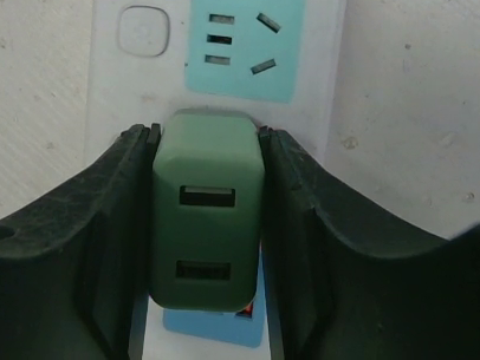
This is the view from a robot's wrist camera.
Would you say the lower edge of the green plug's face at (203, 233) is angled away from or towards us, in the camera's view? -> Away
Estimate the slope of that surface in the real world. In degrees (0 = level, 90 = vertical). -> 15 degrees
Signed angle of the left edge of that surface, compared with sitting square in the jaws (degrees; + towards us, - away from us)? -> -1
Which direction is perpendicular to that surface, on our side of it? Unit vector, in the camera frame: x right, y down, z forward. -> (0.04, 0.32, -0.95)
